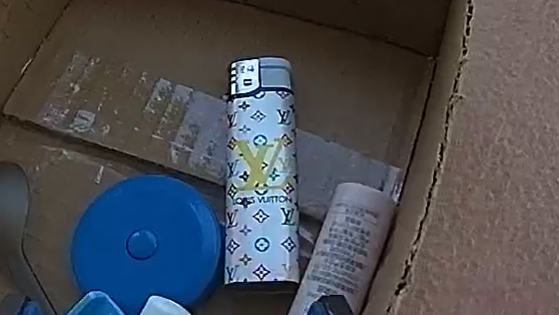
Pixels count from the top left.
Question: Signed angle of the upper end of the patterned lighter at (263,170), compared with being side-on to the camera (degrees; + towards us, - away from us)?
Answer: -27

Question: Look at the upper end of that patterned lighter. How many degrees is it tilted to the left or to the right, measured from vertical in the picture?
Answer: 1 degree left

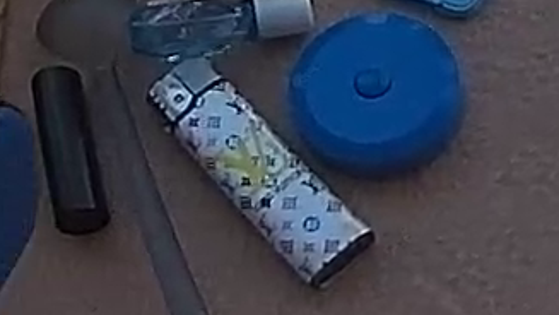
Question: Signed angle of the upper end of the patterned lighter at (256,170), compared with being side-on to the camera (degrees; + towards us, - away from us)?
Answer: -29

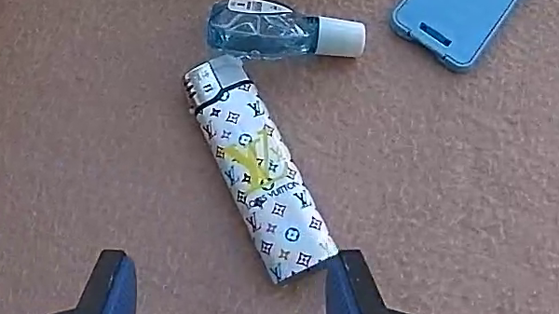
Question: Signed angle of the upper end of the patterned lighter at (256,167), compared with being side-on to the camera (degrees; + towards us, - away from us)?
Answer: -20

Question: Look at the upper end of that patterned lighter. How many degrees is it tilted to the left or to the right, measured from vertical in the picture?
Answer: 25 degrees left

